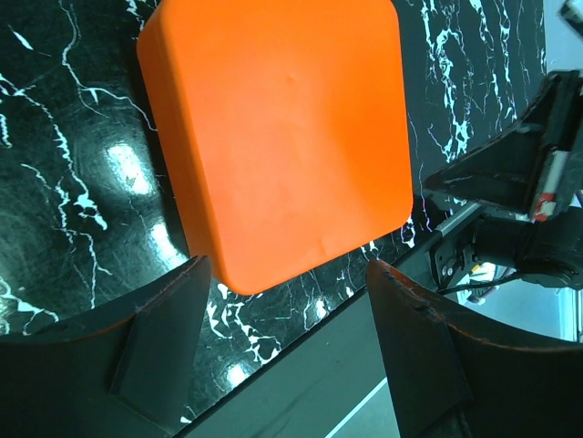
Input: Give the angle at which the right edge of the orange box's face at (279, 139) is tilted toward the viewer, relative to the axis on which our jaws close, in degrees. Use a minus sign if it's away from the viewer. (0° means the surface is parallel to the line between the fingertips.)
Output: -32
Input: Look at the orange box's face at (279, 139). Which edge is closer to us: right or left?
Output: Left.
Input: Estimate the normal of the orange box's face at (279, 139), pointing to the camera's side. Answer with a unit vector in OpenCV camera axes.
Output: [0.54, 0.14, -0.83]
